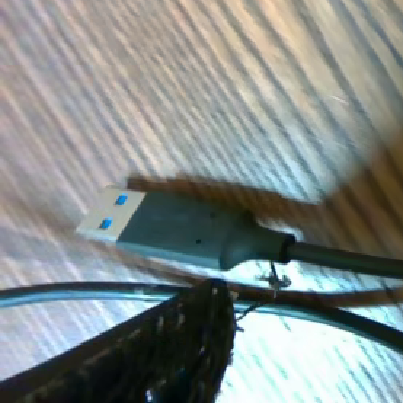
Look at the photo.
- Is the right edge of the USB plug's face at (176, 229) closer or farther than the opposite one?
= Closer.
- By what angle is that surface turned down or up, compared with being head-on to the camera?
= 15 deg up.
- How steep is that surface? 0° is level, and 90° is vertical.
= 31 deg.
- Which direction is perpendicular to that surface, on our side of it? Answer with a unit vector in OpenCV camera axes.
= x=-0.59, y=-0.25, z=-0.77
